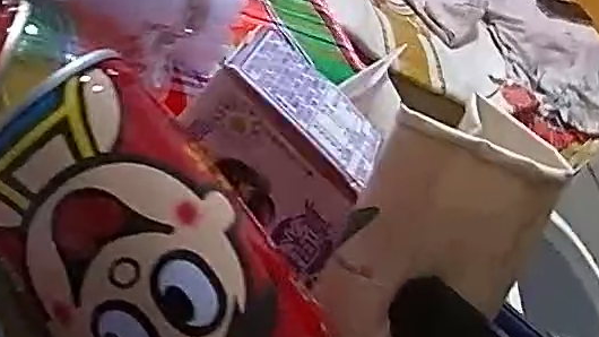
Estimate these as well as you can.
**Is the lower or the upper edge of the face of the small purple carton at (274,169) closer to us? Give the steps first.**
Normal (right, down, forward): (-0.18, 0.40, -0.90)
Result: The upper edge

